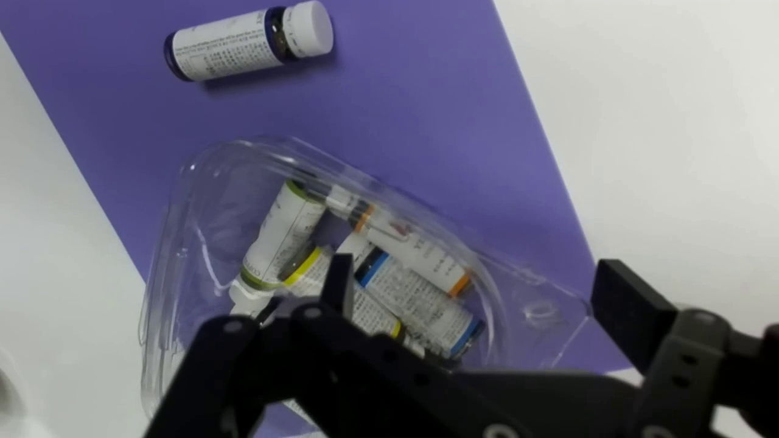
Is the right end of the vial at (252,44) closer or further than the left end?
closer
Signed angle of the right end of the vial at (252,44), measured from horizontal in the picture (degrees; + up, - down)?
10
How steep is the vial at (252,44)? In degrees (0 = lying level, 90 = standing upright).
2°
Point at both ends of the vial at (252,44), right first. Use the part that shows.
(332,31) and (165,59)
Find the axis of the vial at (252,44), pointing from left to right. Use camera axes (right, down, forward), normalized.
(0.96, -0.04, -0.29)
